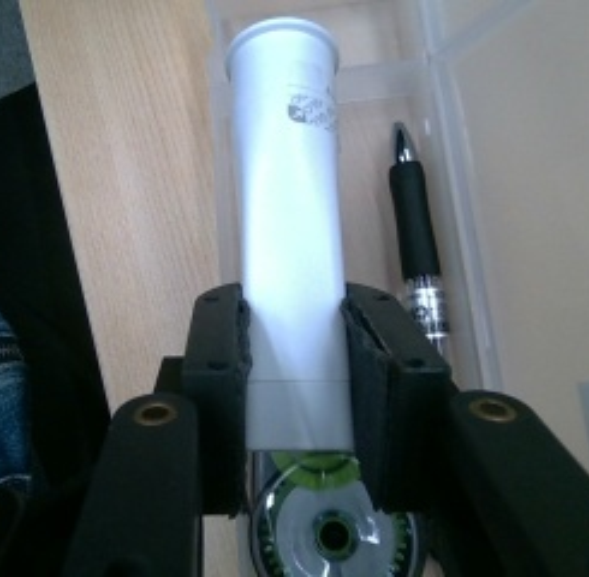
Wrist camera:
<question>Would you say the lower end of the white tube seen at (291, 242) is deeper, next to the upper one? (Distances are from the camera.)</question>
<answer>nope</answer>
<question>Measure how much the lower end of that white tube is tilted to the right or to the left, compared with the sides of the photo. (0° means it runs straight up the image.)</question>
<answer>right by 4°</answer>
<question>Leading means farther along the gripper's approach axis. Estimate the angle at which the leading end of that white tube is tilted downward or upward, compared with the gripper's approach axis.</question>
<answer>up by 62°</answer>
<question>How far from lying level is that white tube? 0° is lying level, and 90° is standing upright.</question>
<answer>1°</answer>
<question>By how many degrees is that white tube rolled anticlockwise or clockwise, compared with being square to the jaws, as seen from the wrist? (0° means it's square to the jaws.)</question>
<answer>anticlockwise by 3°</answer>
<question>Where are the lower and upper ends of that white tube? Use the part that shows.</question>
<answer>(304, 452) and (275, 19)</answer>
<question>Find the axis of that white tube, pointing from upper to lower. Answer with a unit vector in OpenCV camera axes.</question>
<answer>(0.07, 0.98, -0.19)</answer>
